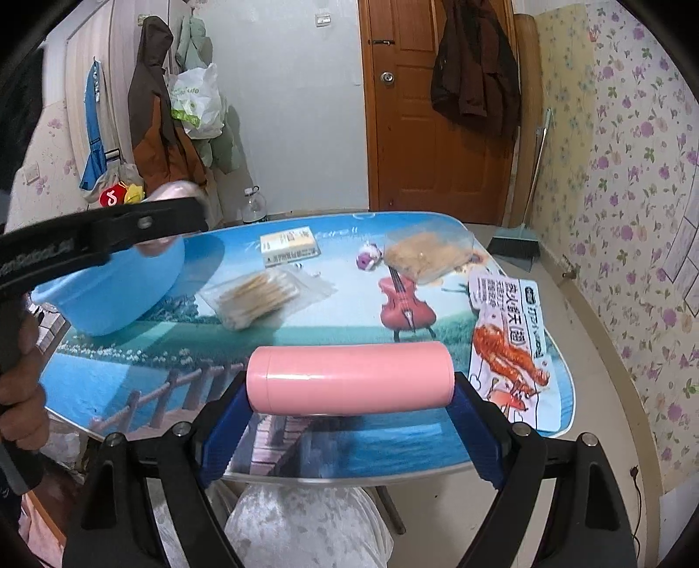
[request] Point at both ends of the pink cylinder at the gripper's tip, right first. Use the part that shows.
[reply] (453, 373) and (246, 381)
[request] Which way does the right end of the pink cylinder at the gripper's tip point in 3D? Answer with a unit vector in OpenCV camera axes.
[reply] x=1.00, y=-0.04, z=0.01
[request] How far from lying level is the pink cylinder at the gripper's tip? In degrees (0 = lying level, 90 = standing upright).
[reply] 2°
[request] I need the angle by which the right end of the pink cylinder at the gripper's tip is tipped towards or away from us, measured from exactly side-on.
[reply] 0°
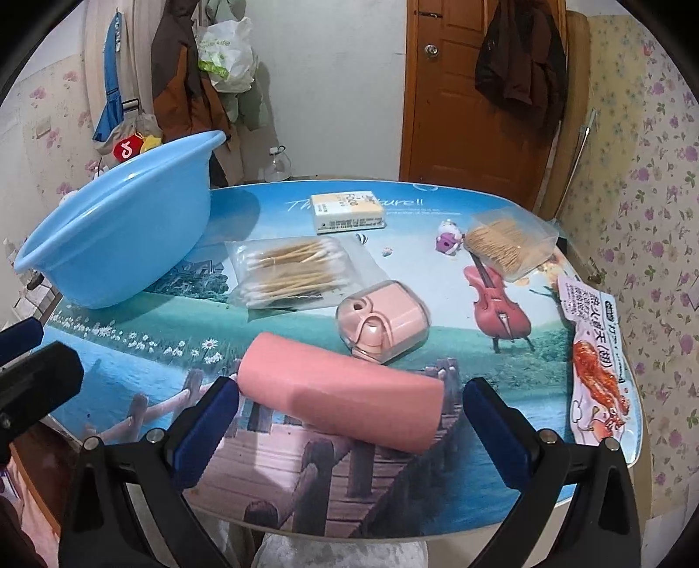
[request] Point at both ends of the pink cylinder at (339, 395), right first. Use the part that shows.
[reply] (438, 423) and (243, 357)
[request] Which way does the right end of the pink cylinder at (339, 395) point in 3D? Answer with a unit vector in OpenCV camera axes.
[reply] x=0.94, y=0.24, z=-0.24
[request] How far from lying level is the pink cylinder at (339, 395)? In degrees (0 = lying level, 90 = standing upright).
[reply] 2°
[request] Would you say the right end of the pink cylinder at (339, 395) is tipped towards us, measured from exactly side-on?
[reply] yep
